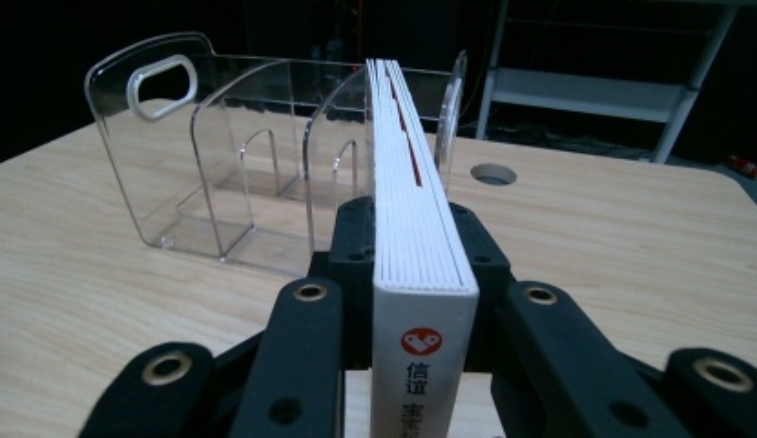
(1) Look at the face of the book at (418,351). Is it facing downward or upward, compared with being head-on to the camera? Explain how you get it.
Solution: Normal (right, down, forward): [0.01, 0.49, -0.87]
Result: downward
